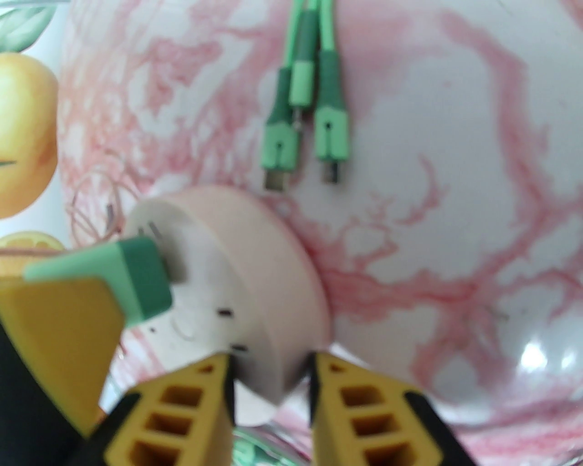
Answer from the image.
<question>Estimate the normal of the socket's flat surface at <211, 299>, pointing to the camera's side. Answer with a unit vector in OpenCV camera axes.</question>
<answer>(-0.54, 0.26, -0.80)</answer>
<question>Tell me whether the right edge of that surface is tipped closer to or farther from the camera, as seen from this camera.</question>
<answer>Closer</answer>
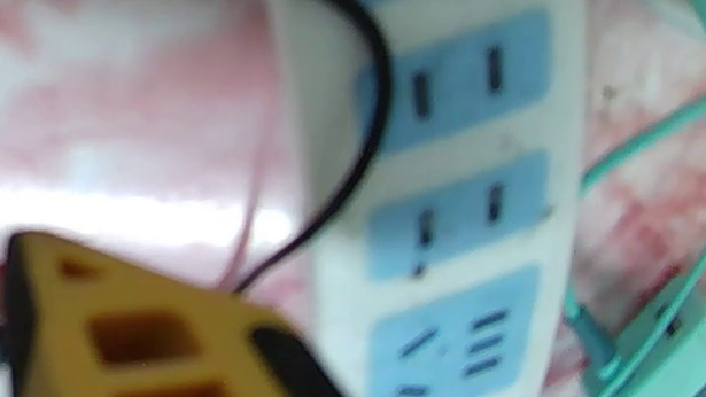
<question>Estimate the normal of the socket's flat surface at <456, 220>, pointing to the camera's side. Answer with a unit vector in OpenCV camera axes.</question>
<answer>(0.16, 0.50, -0.85)</answer>
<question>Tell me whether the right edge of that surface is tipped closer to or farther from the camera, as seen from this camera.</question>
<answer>Farther</answer>
